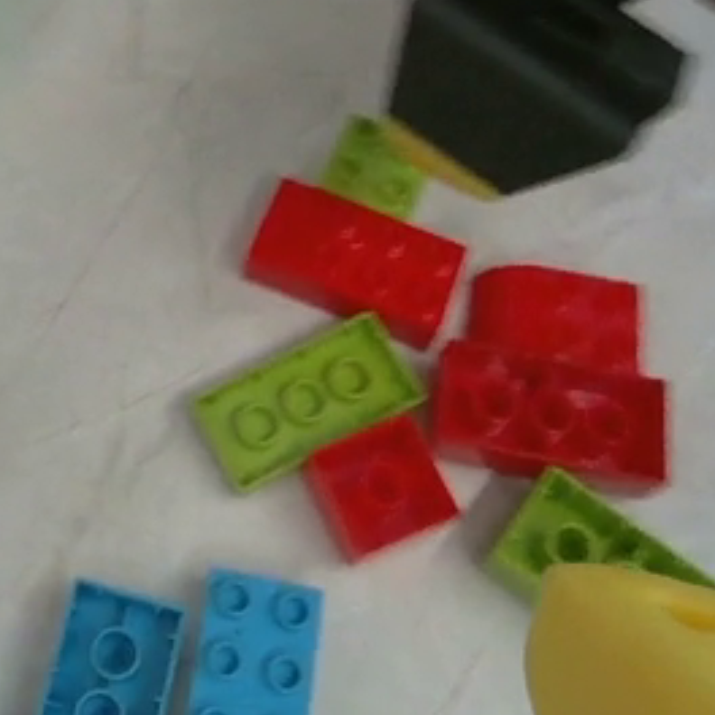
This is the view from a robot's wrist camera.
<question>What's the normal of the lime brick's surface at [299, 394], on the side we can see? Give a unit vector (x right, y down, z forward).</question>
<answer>x=0.18, y=-0.36, z=-0.92</answer>
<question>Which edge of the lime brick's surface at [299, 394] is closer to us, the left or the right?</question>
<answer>Left.</answer>
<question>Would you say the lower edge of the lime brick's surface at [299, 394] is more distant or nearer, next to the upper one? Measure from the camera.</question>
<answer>Nearer.</answer>
